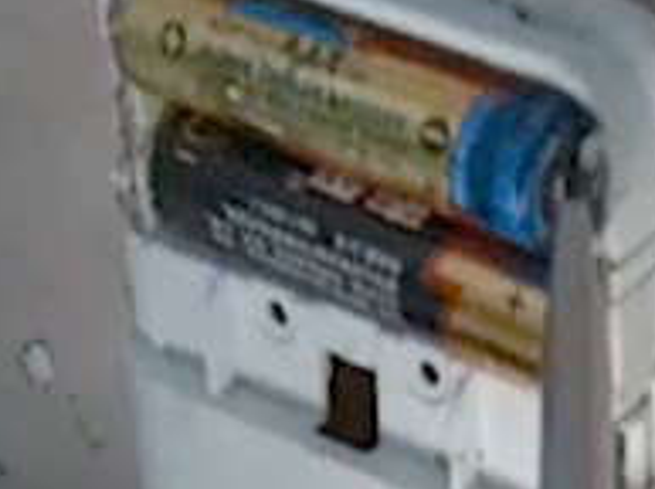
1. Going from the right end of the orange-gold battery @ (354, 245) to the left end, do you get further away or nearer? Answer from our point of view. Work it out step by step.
Ends: left (147, 163); right (556, 324)
Axis, right to left (right, down, forward): (-0.83, -0.29, 0.48)
Result: further away
